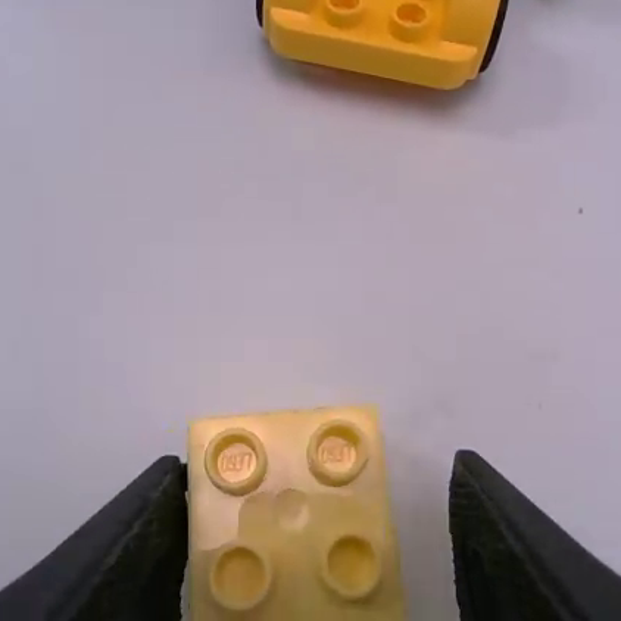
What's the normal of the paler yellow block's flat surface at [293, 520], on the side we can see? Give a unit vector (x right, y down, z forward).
[0.05, -0.39, -0.92]
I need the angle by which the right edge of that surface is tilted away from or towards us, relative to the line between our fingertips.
4° away from us
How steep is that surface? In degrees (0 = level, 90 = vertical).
0°
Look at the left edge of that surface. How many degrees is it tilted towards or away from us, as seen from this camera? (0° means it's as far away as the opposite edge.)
2° towards us
